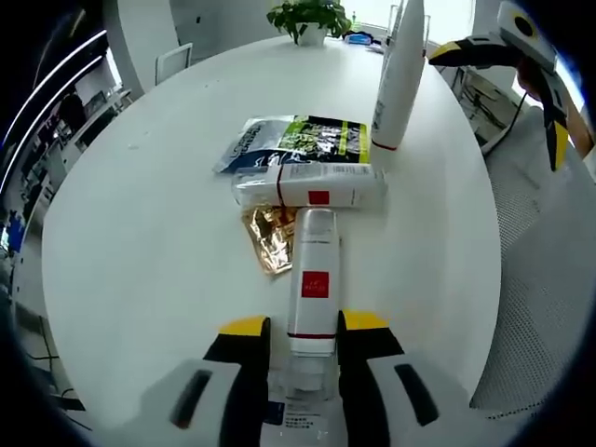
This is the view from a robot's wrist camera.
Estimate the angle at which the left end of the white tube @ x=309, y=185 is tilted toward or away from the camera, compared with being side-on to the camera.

8° away.

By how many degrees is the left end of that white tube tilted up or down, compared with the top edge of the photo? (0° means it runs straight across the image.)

2° down.

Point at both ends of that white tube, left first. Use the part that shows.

x=233, y=189 and x=386, y=185

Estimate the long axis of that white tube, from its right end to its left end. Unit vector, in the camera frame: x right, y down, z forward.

[-0.98, 0.00, 0.18]

